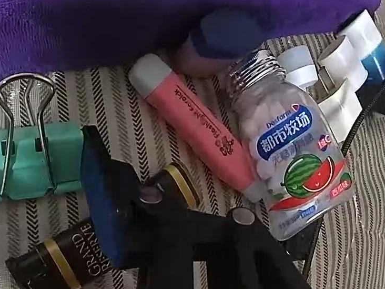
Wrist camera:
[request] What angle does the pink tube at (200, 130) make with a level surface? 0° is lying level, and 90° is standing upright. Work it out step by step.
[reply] Ends: lower (260, 200); upper (136, 62)
Axis, upper to lower (right, down, forward): (0.67, 0.71, 0.23)
Up: (0.49, -0.19, -0.85)
Result: 0°
